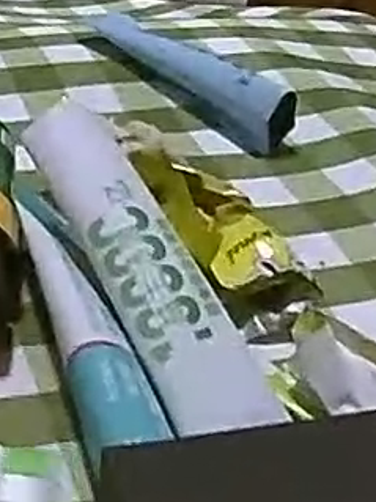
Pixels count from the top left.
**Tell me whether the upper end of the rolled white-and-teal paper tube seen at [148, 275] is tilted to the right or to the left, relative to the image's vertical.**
Left.

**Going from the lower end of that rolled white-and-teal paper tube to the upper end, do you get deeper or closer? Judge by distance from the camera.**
Deeper.

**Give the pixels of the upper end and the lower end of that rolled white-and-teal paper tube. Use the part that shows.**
[46, 110] and [243, 446]

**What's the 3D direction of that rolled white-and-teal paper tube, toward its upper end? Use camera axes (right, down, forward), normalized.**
(-0.46, -0.75, 0.47)

